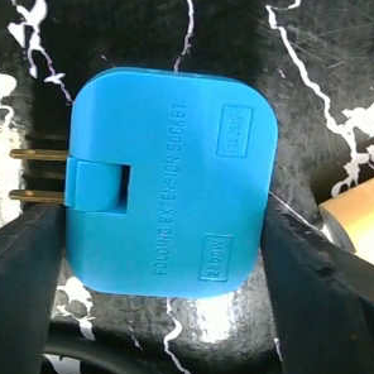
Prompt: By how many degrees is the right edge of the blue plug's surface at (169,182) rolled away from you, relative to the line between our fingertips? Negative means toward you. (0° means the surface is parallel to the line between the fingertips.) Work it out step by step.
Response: Normal (right, down, forward): [0.06, 0.30, -0.95]
Line between the fingertips: [1.00, 0.01, 0.04]
Result: 1

